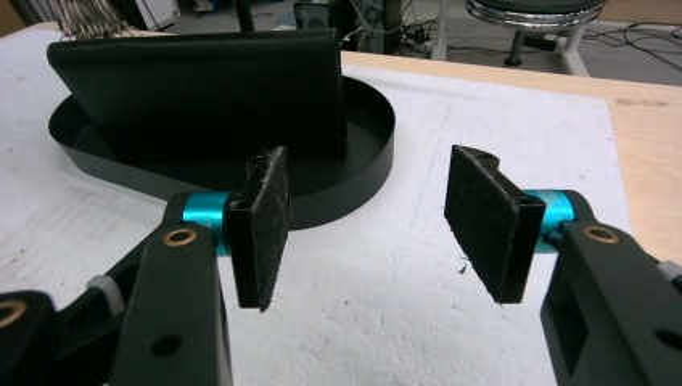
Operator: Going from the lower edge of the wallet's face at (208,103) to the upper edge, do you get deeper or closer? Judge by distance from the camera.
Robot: Closer.
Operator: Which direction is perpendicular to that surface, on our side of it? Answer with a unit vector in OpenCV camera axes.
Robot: (-0.06, 0.71, -0.70)
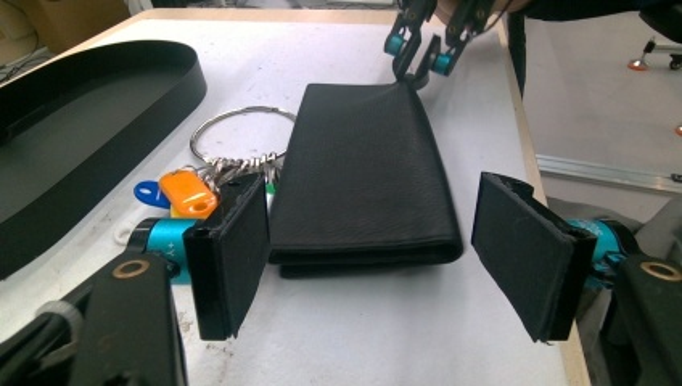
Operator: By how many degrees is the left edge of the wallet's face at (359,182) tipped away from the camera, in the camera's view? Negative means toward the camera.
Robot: 6
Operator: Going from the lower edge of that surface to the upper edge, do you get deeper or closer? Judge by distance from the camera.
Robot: Deeper.
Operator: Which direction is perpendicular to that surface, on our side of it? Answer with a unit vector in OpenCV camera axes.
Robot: (-0.11, -0.73, -0.68)
